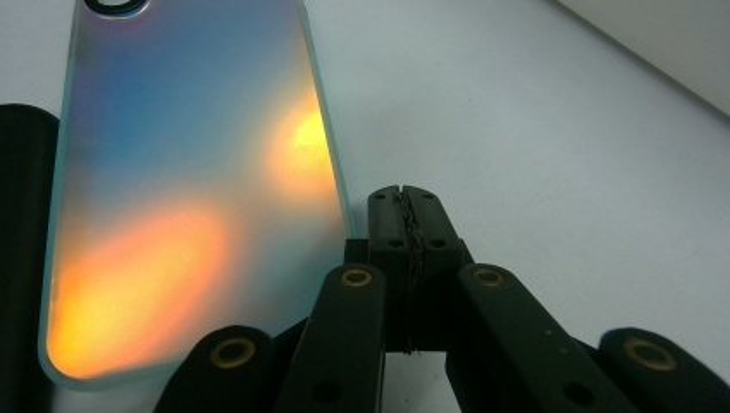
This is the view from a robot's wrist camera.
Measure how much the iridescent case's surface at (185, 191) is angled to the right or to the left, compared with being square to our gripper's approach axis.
10 degrees to the right.
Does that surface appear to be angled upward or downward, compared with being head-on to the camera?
Upward.
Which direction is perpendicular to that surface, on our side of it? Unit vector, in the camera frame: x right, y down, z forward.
(0.13, -0.40, -0.91)
